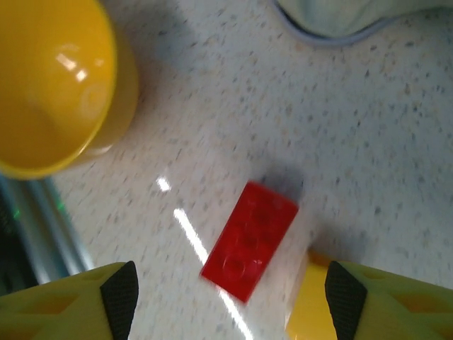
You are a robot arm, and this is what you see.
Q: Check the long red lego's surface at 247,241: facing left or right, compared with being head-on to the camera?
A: left
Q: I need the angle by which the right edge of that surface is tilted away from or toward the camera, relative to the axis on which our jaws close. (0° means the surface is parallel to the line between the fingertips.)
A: 11° toward
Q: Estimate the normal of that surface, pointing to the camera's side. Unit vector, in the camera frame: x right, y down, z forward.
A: [-0.21, 0.00, -0.98]
